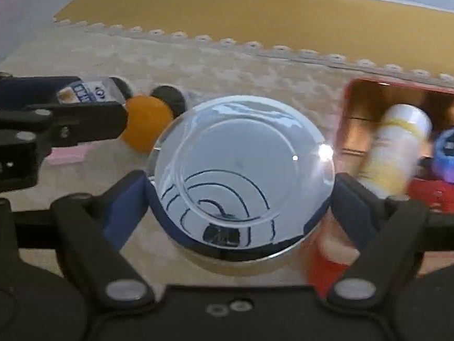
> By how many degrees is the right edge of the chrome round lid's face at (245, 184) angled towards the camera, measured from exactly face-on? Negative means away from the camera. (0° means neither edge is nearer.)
0
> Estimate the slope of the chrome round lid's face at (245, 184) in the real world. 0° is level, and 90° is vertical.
11 degrees
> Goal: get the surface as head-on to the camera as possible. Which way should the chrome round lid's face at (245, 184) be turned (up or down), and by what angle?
turn it 24 degrees down
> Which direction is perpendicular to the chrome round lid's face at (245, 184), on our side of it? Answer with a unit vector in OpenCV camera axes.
(-0.04, -0.43, -0.90)
